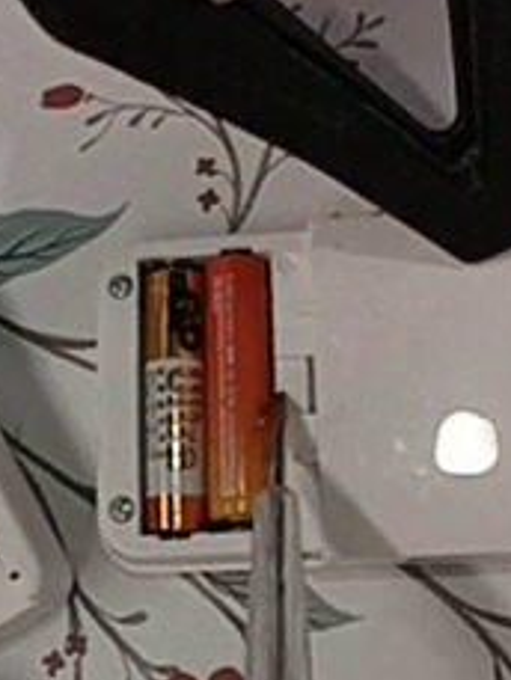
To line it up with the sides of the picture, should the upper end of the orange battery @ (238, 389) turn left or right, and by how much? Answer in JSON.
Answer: {"turn": "left", "degrees": 1}
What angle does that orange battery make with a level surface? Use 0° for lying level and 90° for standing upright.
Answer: 2 degrees
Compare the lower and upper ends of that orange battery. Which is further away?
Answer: The upper end
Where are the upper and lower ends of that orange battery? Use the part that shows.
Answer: (239, 253) and (237, 524)
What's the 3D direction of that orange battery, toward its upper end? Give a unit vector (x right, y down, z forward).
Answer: (0.01, -0.97, 0.23)
